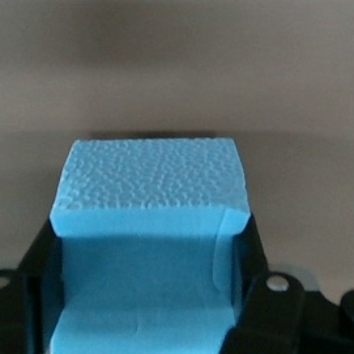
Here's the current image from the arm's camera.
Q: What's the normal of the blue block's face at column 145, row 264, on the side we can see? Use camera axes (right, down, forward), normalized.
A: x=0.01, y=0.41, z=-0.91
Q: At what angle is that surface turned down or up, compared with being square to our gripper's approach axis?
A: Down by 5°.
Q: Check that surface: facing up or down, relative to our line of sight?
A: Down.
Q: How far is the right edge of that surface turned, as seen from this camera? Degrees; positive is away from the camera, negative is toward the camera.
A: -3
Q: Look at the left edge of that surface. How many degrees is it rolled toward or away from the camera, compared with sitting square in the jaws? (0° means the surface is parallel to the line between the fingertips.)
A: Toward the camera by 1°.
